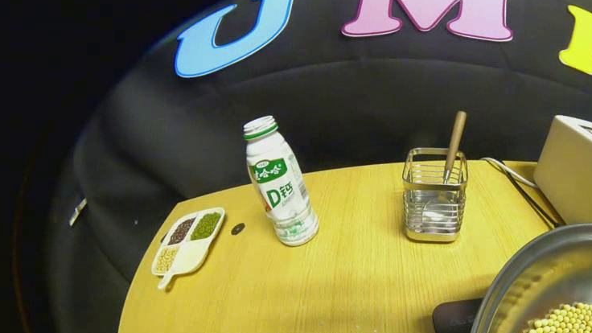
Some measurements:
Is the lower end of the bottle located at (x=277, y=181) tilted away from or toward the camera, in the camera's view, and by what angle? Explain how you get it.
Ends: lower (x=303, y=243); upper (x=258, y=118)
Axis, upper to lower (right, down, forward): [0.29, 0.91, 0.29]
Result: 20 deg away
